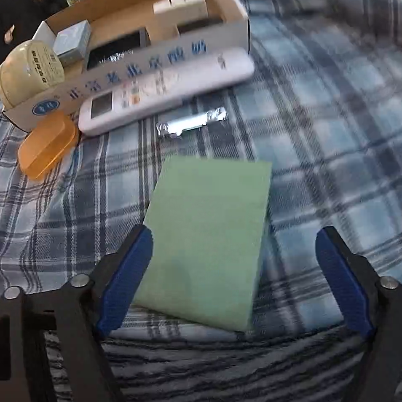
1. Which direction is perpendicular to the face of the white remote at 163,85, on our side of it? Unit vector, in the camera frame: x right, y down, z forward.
x=-0.20, y=-0.32, z=-0.93
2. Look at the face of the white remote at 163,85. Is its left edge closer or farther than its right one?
Farther
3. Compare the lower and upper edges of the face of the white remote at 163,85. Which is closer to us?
The lower edge
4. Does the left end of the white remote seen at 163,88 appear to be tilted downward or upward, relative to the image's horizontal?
Downward
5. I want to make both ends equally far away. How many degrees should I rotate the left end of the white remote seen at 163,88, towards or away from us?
Turn it towards us by 6 degrees
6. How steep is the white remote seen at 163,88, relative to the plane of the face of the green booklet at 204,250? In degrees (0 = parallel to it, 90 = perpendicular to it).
1 degree
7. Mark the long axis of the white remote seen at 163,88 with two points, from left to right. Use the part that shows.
77,124 and 252,59
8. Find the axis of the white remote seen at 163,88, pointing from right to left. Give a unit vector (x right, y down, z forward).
x=-0.94, y=0.33, z=0.10
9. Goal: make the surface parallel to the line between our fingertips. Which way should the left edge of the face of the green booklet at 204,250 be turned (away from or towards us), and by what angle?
Turn it towards us by 8 degrees
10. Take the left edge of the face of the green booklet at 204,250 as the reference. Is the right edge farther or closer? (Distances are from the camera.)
Closer
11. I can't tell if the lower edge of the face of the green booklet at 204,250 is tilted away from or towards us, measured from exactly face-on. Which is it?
Towards us
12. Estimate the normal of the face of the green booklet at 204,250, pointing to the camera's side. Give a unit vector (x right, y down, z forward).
x=-0.23, y=-0.42, z=-0.88
